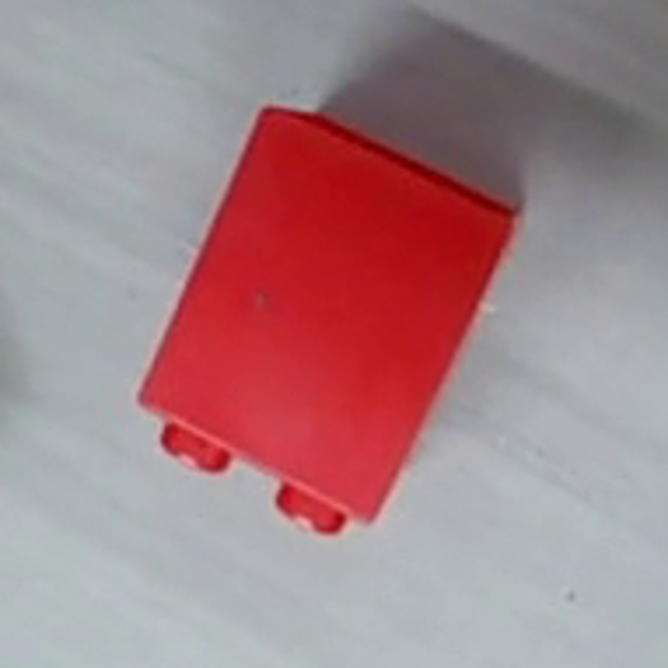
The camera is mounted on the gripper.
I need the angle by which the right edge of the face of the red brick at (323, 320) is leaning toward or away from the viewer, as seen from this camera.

Toward by 11 deg

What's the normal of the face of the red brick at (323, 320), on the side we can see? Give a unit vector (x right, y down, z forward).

[-0.18, 0.11, -0.98]

